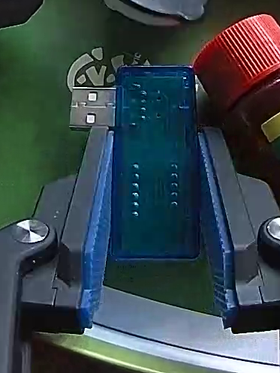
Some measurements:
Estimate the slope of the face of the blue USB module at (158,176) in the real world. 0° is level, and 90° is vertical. 5 degrees
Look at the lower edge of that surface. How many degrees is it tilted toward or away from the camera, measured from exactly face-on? 13 degrees toward the camera
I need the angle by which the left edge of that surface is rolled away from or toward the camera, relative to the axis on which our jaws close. 5 degrees away from the camera
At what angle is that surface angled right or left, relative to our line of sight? 3 degrees left
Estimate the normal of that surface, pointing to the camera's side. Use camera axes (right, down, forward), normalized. x=-0.10, y=-0.20, z=-0.97
